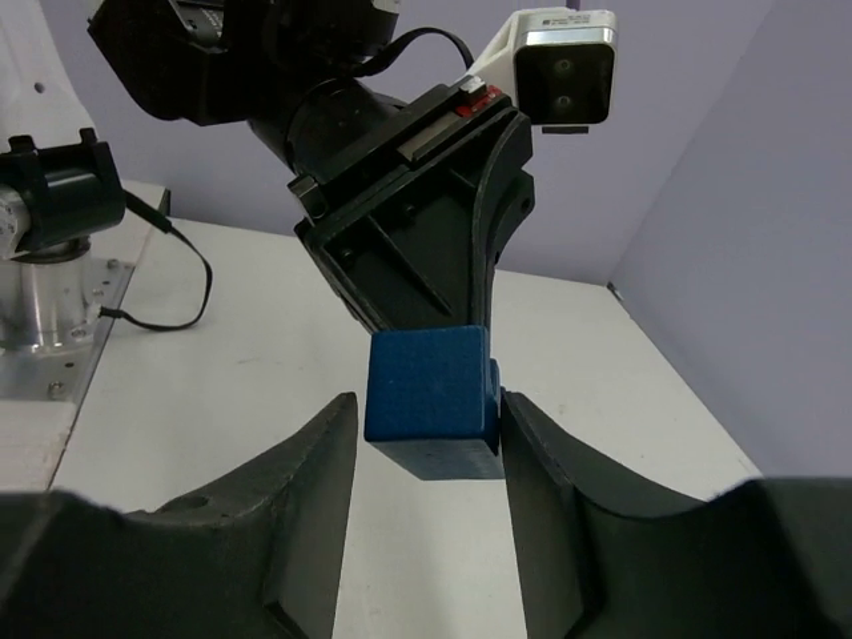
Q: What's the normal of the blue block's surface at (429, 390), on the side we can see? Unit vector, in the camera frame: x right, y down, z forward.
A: (-0.19, -0.50, -0.85)
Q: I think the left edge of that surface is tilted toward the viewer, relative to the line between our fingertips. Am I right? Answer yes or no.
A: no
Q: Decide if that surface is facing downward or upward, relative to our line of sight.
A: up
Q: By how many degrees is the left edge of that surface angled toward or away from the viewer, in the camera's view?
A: 12° away
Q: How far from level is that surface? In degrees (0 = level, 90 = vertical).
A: 39°
